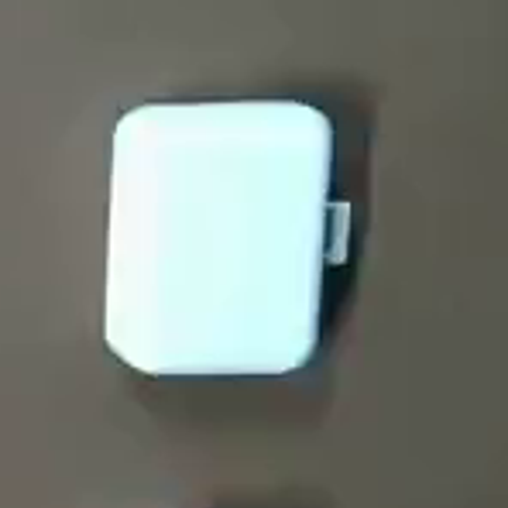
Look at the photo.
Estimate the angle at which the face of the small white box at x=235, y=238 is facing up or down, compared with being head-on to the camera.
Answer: down by 10 degrees
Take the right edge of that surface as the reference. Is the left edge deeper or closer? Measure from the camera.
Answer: closer
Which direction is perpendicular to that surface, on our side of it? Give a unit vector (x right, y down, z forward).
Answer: (0.38, 0.17, -0.91)
